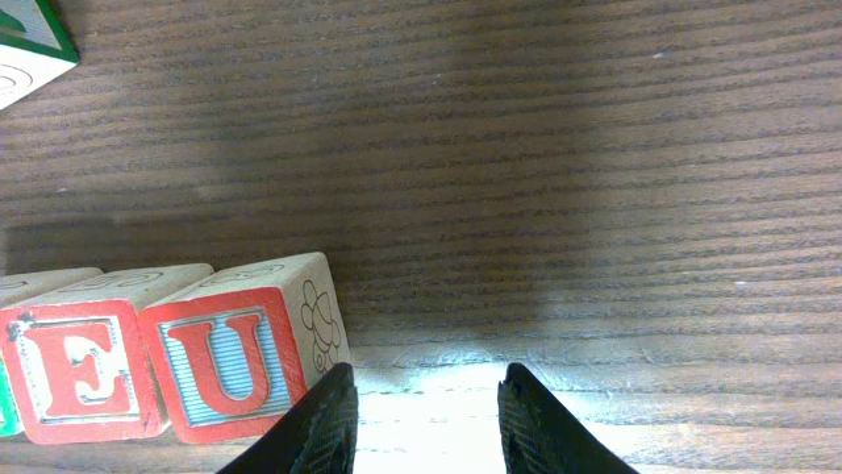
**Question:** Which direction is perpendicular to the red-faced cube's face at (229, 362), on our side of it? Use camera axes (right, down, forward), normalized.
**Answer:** x=-0.02, y=0.15, z=-0.99

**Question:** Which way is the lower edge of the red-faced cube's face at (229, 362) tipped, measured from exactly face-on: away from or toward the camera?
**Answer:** away

